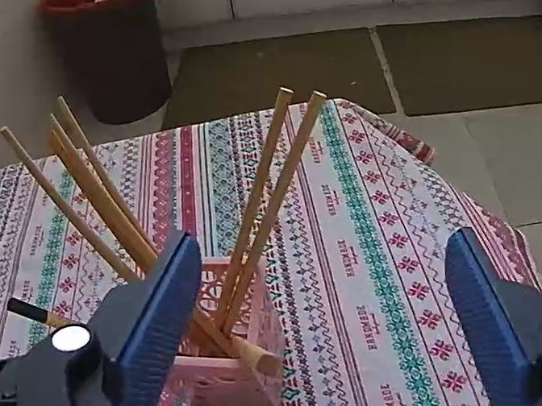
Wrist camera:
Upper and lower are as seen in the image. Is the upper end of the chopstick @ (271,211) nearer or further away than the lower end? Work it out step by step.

Ends: upper (320,92); lower (223,329)
Axis, lower to upper (right, down, forward): [0.35, -0.86, -0.38]
Result: nearer

